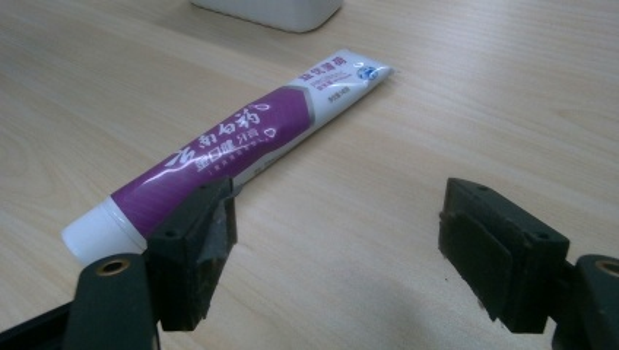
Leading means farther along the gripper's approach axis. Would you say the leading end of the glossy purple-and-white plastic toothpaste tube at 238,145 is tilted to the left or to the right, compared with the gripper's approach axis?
to the right
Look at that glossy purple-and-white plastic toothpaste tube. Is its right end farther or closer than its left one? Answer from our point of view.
farther
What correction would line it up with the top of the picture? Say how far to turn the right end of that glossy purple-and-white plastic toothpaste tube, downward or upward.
turn it downward by 31°
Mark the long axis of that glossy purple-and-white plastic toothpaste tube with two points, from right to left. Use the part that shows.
383,56 and 69,248
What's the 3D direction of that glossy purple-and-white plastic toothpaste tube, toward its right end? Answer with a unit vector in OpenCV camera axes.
(0.73, -0.54, 0.42)
